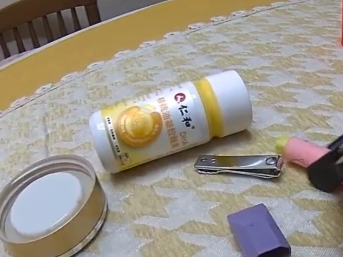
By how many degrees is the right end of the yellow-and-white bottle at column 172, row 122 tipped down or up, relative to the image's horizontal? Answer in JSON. {"direction": "up", "degrees": 19}
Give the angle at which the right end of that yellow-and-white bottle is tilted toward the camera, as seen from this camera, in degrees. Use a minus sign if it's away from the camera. -7
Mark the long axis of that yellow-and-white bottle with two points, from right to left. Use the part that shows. column 250, row 97 and column 95, row 150
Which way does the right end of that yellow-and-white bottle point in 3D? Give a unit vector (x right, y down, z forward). [0.94, -0.32, 0.11]
